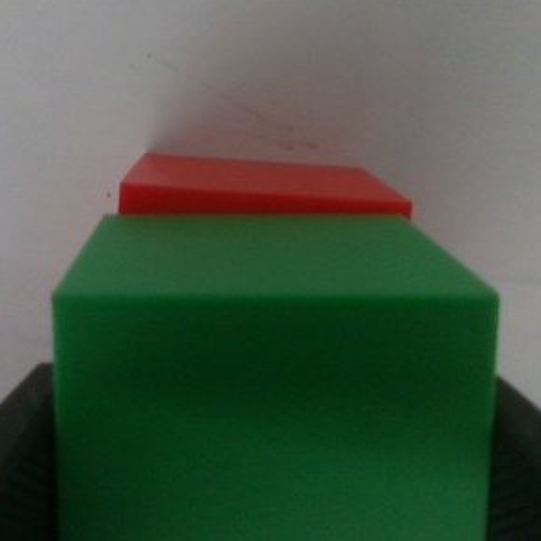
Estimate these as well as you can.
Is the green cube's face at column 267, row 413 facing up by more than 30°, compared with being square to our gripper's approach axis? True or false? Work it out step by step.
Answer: Normal (right, down, forward): [0.09, 0.14, -0.99]
Fingers: [-0.05, -0.42, 0.91]
Result: false
